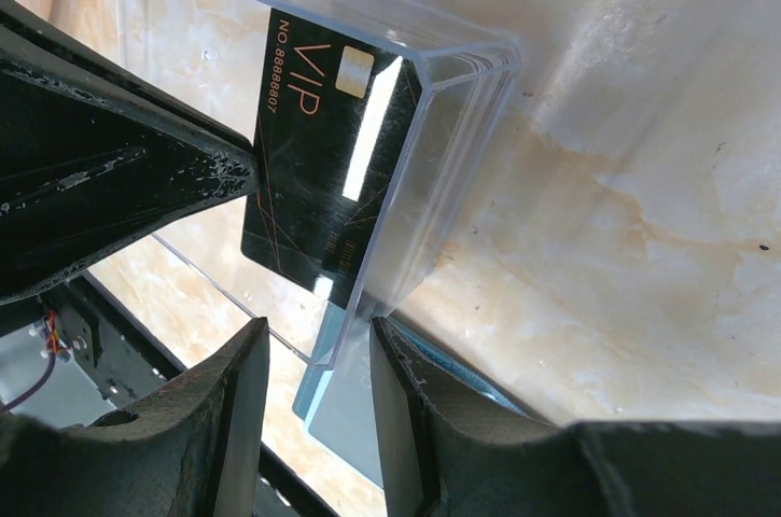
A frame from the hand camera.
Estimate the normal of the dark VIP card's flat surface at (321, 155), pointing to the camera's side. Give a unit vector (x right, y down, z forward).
[-0.42, 0.41, -0.81]
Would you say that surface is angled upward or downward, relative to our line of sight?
downward
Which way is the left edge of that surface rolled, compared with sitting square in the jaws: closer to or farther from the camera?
farther from the camera
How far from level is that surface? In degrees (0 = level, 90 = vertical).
5°
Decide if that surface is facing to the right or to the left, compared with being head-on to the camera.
to the left
